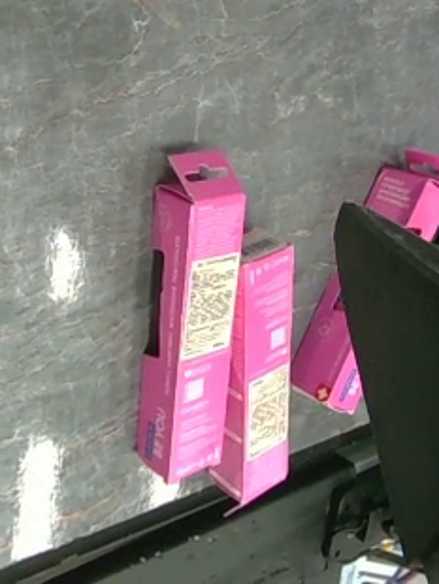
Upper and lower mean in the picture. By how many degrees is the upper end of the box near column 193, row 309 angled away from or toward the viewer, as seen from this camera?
Toward by 26°.
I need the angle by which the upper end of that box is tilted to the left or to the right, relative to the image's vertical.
Right by 6°.
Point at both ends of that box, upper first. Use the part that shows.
column 211, row 150 and column 174, row 482
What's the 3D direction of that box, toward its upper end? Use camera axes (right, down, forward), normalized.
[0.12, -0.91, -0.39]
